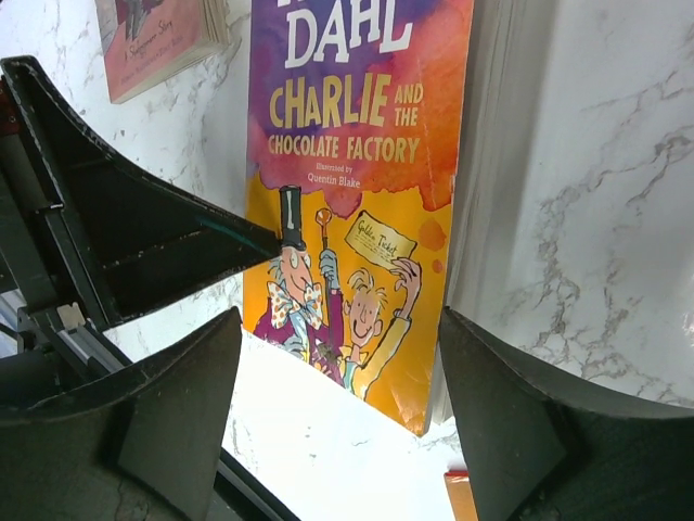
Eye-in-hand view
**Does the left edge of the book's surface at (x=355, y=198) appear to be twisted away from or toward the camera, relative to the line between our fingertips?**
Away from the camera

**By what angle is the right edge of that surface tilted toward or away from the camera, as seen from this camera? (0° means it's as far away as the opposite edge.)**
Toward the camera by 43°

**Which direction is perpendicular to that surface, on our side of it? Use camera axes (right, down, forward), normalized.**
x=-0.70, y=0.11, z=-0.71

